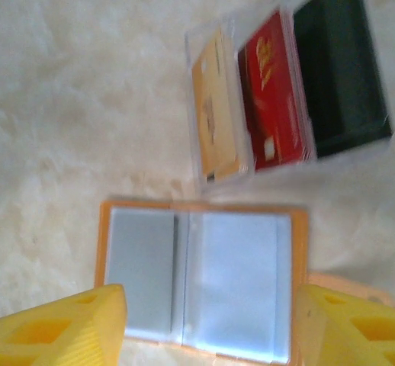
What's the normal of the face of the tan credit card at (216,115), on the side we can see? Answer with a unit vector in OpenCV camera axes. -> [-0.92, 0.04, -0.39]
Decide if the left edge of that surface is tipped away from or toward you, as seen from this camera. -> away
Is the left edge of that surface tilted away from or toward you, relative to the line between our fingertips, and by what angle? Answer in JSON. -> {"direction": "away", "degrees": 65}
